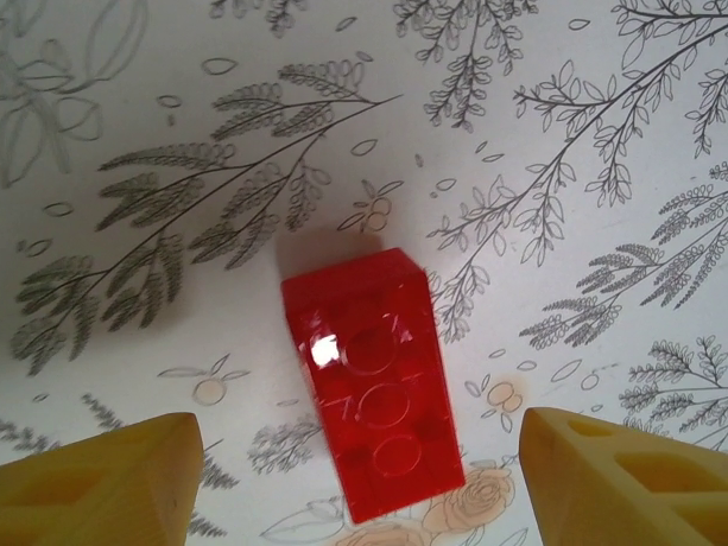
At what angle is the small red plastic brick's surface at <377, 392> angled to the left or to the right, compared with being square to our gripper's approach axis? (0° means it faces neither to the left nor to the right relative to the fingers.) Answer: 12 degrees to the right.
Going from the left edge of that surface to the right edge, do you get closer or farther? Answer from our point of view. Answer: Farther.
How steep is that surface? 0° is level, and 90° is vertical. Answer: 1 degree.
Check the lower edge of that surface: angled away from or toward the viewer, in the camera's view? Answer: Away from the viewer.
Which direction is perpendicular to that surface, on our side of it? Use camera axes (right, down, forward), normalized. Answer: (0.22, 0.32, -0.92)
